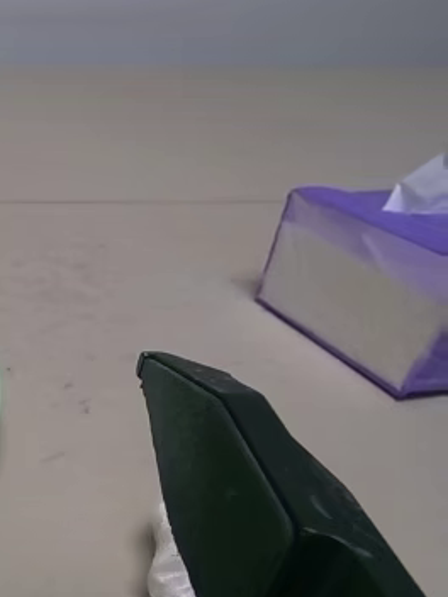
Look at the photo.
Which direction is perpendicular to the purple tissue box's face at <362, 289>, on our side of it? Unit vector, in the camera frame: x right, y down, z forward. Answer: [-0.79, 0.05, -0.61]
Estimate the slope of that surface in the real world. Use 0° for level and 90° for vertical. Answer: 87 deg
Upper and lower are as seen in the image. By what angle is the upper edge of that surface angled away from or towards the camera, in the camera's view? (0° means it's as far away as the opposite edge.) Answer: towards the camera by 3 deg
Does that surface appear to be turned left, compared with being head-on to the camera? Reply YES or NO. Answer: YES
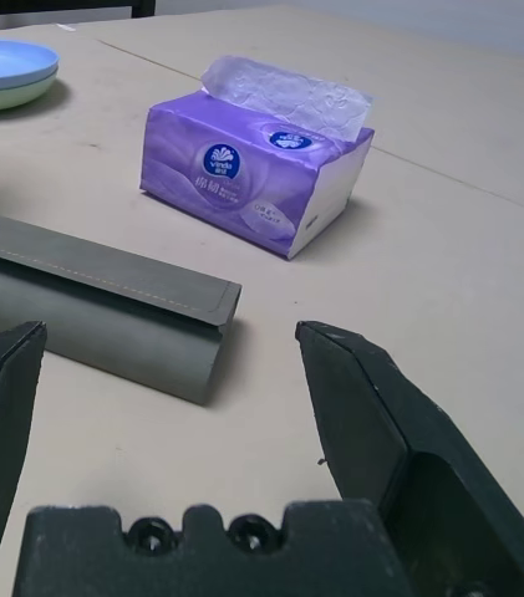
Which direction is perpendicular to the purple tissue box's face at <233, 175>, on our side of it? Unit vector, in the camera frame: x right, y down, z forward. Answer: [-0.46, 0.40, -0.80]
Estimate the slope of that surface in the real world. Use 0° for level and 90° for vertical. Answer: 87 deg
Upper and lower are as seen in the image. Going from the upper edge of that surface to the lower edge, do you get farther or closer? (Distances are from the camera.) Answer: farther
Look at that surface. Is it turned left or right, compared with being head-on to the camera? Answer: left
